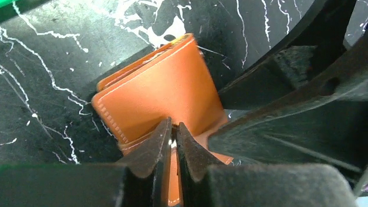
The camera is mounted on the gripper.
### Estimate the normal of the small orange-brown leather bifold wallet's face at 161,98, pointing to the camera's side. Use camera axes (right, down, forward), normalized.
x=0.47, y=0.23, z=-0.85

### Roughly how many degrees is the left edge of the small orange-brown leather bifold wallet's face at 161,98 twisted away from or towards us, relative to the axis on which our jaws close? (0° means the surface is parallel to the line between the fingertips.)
Towards us by 27°.

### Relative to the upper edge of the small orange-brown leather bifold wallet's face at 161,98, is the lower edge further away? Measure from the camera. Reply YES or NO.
YES

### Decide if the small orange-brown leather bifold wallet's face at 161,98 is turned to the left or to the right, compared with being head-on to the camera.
To the right.

